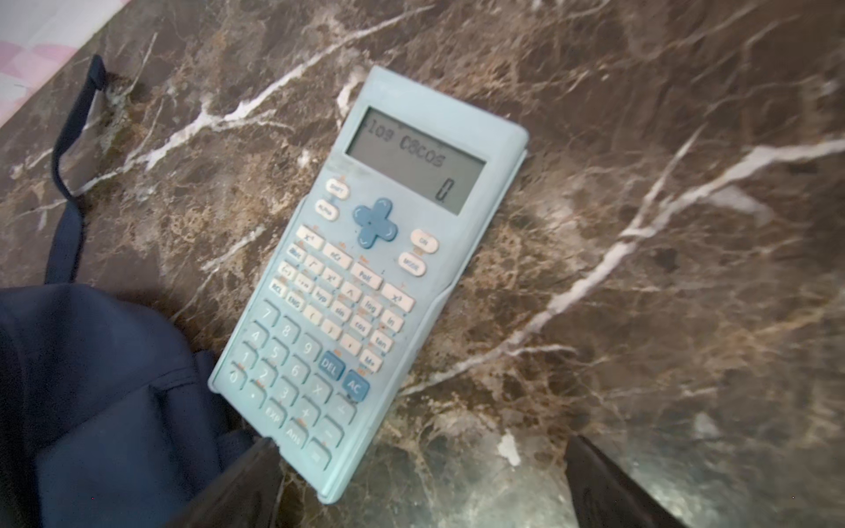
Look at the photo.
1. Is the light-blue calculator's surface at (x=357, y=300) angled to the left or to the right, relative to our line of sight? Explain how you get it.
Normal (right, down, forward): [-0.25, -0.12, -0.96]
Result: Left.
